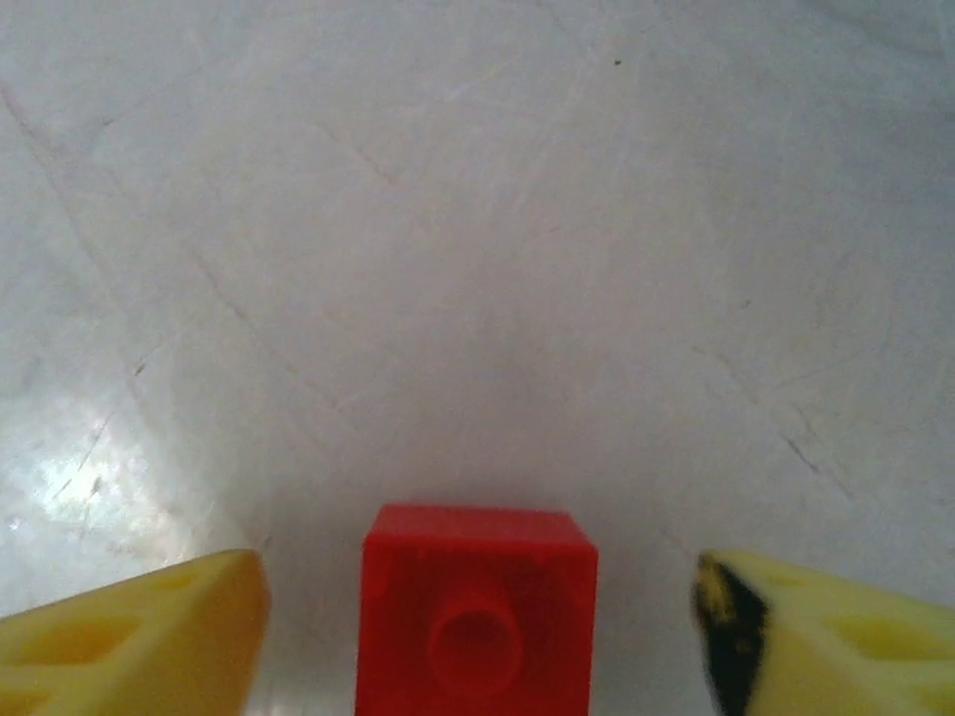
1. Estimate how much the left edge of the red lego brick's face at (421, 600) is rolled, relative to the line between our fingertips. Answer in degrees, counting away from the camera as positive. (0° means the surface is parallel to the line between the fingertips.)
-1
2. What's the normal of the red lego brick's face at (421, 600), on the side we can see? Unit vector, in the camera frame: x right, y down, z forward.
x=0.01, y=0.03, z=-1.00
